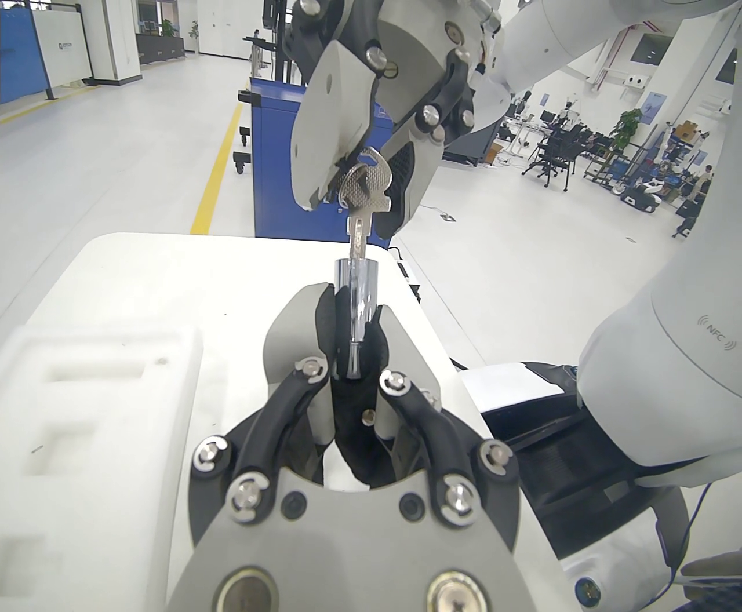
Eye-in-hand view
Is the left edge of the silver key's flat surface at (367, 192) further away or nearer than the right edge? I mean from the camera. nearer
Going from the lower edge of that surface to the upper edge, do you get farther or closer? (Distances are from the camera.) closer
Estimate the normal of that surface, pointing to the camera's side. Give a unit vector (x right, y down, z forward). [0.27, 0.57, -0.77]
